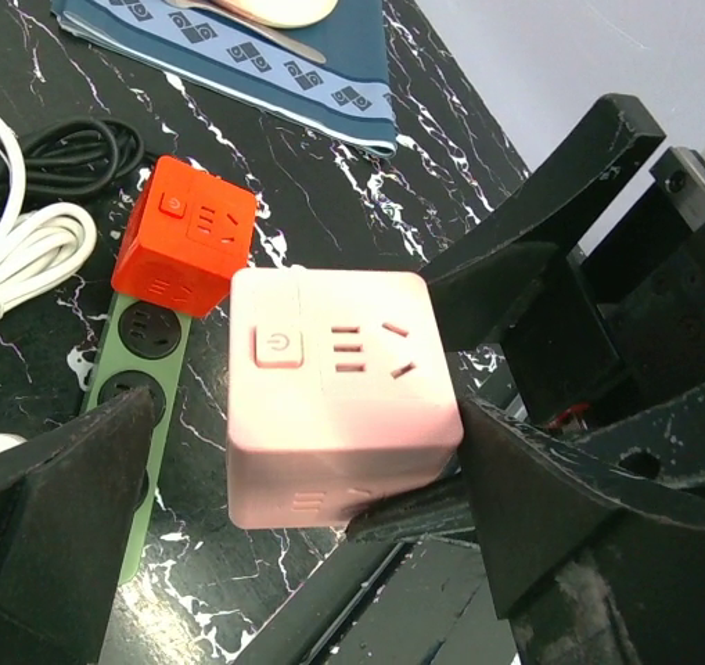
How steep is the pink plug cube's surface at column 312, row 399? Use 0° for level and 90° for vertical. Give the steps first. Normal (right, down, forward): x=0.19, y=-0.59, z=-0.78
Up: x=0.56, y=-0.32, z=-0.76
Result: 27°
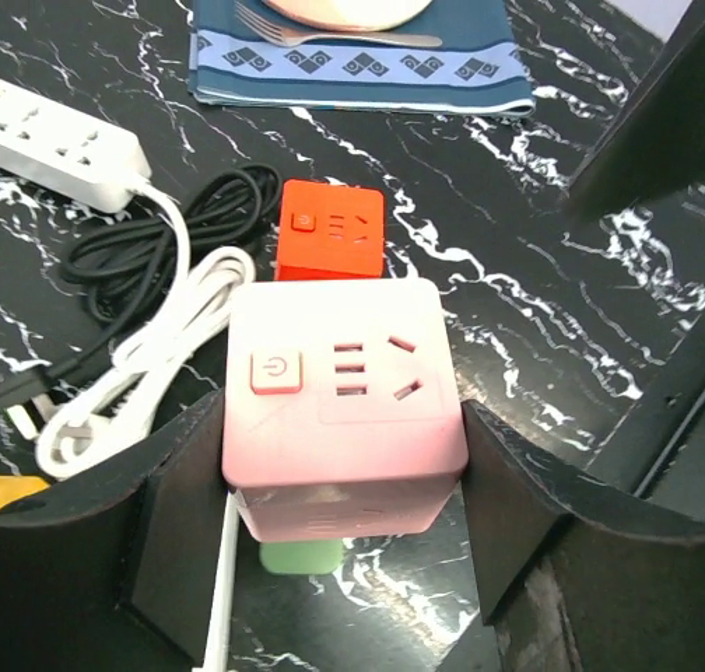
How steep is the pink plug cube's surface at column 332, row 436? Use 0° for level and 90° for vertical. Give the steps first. Normal (right, down, forward): x=0.03, y=-0.53, z=-0.85
Up: x=0.14, y=-0.40, z=-0.90
Result: 10°
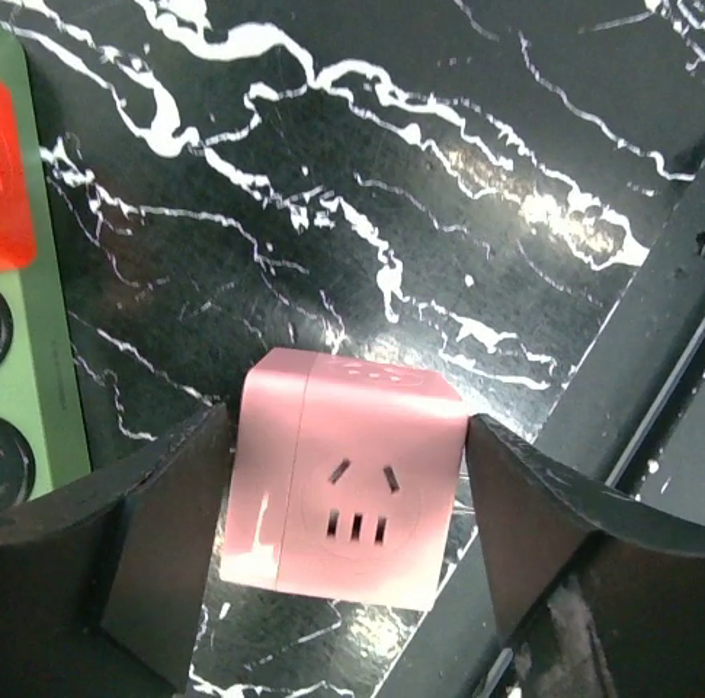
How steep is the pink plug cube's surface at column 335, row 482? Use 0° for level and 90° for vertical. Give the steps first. Normal (right, down, forward): x=0.03, y=0.03, z=-1.00
Up: x=0.05, y=-0.04, z=-1.00
Result: 4°
